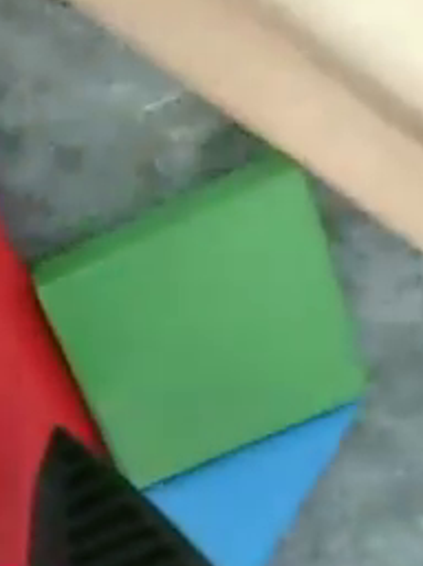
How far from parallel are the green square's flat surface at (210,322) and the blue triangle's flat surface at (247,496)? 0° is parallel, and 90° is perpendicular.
3 deg.
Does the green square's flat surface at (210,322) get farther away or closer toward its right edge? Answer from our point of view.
Farther away.
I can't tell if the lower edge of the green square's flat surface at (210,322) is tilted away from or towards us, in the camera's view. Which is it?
Away.
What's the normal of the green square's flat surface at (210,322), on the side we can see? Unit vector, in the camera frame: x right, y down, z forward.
(0.28, 0.37, -0.89)
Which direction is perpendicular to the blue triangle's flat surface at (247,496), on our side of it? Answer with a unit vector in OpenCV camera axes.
(0.27, 0.33, -0.91)
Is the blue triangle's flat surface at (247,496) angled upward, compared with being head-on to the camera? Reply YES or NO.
NO
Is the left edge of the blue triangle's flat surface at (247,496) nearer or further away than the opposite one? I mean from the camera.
Nearer.
